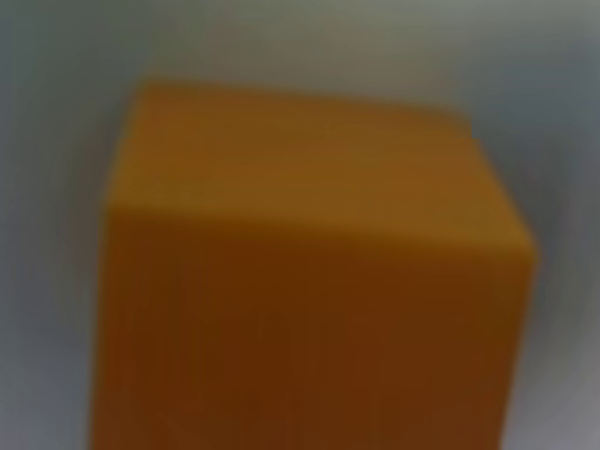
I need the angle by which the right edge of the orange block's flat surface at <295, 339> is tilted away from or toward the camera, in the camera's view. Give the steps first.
Normal (right, down, forward): x=0.05, y=0.43, z=-0.90
Result: 3 degrees away

